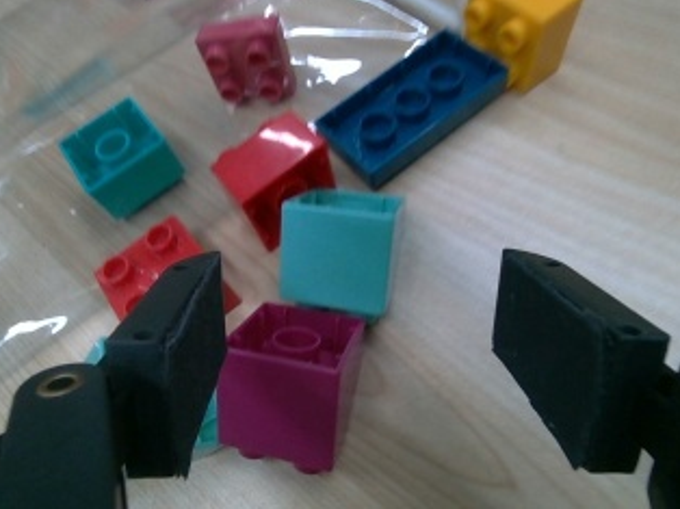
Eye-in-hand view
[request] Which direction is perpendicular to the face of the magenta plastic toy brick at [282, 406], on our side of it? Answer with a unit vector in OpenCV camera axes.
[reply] (-0.20, 0.23, -0.95)
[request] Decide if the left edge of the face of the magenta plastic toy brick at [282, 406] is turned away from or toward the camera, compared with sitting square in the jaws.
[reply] Away
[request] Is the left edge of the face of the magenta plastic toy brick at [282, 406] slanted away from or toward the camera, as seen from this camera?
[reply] Away
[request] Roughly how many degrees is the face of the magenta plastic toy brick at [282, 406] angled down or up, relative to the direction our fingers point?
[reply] 5° up
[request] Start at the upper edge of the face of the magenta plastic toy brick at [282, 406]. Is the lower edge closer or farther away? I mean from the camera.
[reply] Farther away
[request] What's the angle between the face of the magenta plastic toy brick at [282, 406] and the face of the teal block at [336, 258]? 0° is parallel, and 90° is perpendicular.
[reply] 2°
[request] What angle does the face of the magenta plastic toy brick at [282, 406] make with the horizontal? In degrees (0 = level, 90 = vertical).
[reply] 39°
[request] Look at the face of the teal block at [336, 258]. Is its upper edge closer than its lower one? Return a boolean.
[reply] True
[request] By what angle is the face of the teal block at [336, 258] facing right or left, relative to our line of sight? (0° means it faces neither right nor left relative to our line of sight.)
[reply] 12° left
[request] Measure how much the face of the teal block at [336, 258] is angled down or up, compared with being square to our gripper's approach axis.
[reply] 3° up
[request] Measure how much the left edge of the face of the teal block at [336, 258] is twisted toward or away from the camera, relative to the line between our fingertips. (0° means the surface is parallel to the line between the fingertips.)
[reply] 13° away
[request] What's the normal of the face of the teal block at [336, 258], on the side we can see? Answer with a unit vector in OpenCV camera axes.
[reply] (-0.19, 0.26, -0.95)
